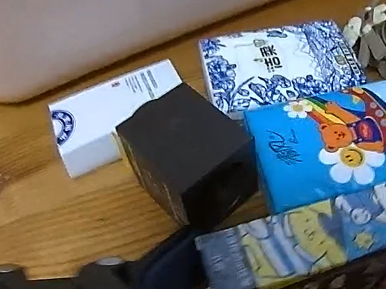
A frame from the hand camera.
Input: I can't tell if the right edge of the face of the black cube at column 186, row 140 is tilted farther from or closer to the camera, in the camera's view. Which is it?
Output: closer to the camera
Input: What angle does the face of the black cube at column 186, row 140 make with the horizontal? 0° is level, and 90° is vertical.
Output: 2 deg
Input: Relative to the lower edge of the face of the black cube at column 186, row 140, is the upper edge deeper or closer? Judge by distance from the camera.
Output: deeper
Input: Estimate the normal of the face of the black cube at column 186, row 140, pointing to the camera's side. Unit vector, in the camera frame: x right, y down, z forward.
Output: [-0.17, -0.65, -0.74]
